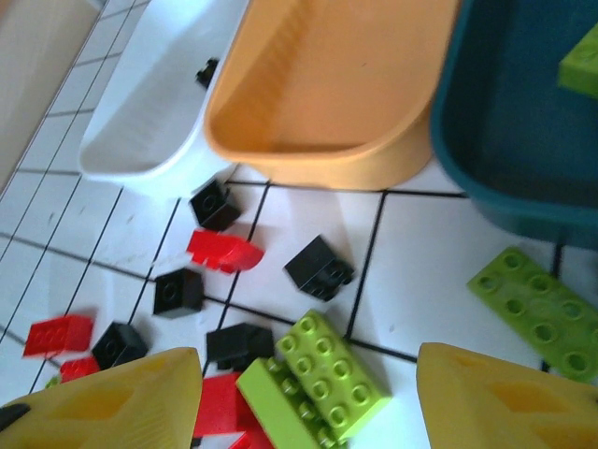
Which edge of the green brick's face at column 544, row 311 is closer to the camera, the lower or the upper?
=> the lower edge
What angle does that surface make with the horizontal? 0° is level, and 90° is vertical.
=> 2 degrees
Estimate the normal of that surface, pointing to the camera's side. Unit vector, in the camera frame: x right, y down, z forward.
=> (-0.51, -0.36, -0.78)
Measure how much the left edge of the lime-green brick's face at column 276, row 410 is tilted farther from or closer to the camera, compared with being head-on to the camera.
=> 32 degrees farther from the camera
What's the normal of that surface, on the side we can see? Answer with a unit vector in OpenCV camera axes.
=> (-0.48, -0.37, -0.80)
